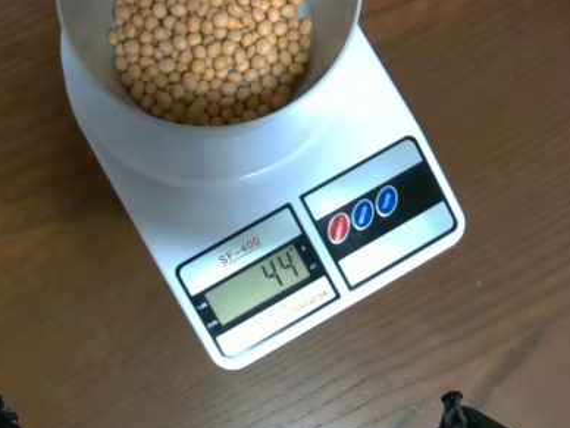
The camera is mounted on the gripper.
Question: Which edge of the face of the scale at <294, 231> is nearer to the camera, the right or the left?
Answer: The left edge.

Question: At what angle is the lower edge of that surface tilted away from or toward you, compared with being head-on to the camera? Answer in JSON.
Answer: {"direction": "toward", "degrees": 3}

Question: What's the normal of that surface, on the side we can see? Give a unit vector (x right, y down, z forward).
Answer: [0.18, -0.08, -0.98]

